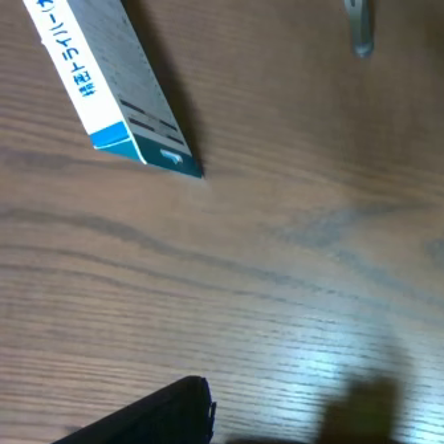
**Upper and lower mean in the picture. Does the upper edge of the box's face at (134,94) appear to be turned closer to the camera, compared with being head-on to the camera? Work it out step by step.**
Normal (right, down, forward): (0.83, -0.44, -0.35)
Result: no

